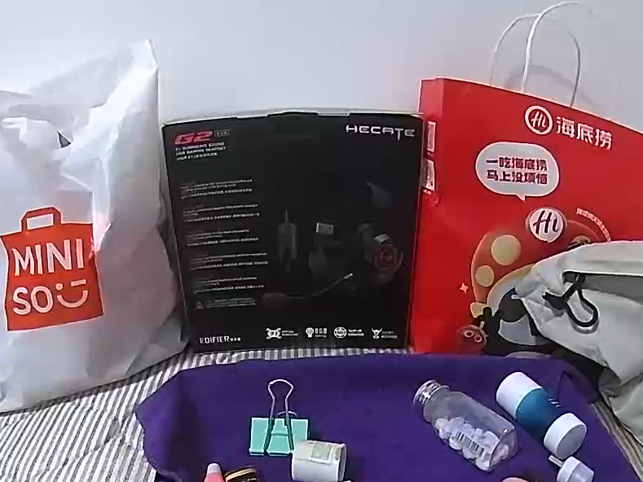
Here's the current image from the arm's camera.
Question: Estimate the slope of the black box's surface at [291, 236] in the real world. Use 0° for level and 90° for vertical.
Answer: 90 degrees

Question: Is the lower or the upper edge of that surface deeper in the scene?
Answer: lower

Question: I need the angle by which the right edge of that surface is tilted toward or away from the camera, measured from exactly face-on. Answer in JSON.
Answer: {"direction": "none", "degrees": 0}

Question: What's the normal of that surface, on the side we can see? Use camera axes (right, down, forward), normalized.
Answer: x=0.05, y=0.27, z=-0.96

